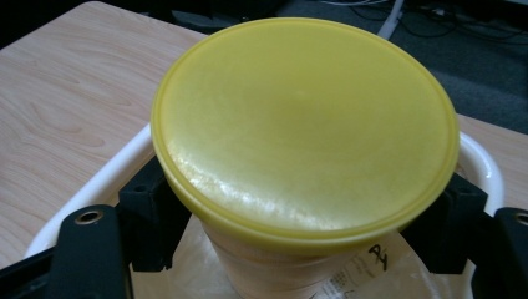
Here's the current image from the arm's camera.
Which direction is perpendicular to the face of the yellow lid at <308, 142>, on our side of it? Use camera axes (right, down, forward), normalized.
x=0.02, y=-0.56, z=-0.83
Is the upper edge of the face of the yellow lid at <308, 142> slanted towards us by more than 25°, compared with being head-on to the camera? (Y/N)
N
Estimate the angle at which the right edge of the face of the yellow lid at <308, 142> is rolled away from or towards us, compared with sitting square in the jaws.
0°
